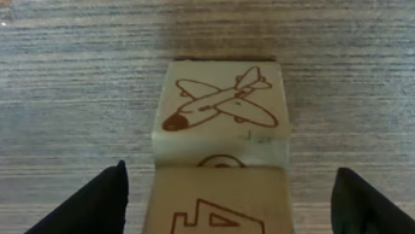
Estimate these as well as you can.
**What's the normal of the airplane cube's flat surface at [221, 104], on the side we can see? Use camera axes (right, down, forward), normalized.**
[-0.01, -0.76, -0.65]

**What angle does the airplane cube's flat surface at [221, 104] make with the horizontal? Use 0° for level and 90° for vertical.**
89°

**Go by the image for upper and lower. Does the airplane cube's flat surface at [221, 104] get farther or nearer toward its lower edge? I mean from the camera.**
nearer

